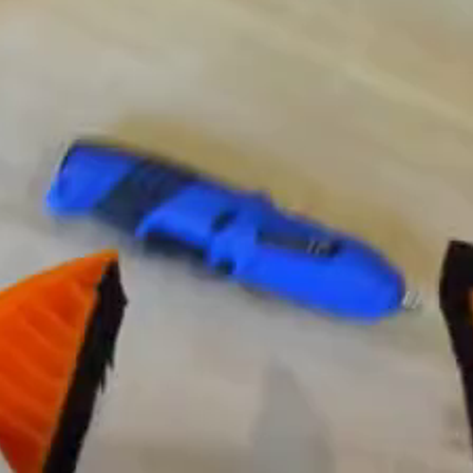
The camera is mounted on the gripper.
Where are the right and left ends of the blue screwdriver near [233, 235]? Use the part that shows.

[405, 303] and [59, 167]

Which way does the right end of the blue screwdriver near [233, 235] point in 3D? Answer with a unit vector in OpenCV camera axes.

[0.92, 0.36, 0.13]

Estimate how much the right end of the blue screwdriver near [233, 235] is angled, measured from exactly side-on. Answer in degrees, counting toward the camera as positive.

-7

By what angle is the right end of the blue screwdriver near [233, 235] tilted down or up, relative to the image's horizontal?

down by 21°

